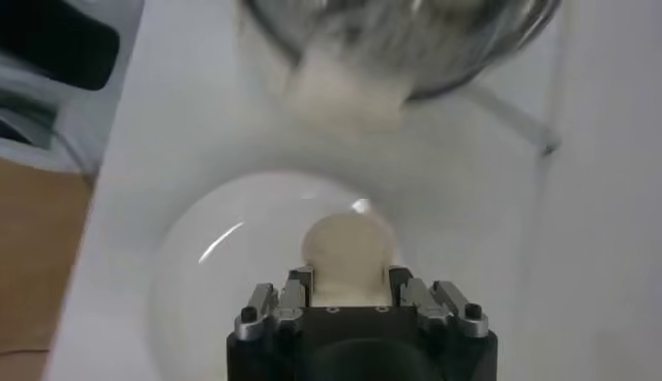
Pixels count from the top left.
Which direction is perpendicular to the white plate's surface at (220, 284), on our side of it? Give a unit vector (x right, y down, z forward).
(0.22, -0.01, -0.97)
